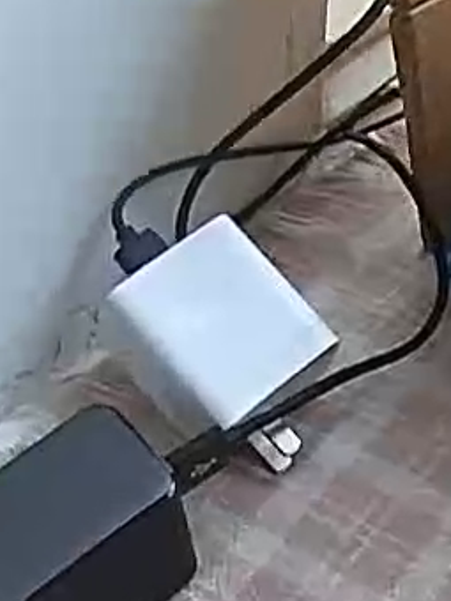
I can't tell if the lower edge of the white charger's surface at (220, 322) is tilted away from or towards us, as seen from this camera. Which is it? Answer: Towards
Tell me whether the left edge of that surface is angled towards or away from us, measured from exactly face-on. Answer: Towards
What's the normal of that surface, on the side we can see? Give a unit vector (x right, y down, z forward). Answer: [0.21, -0.51, -0.83]
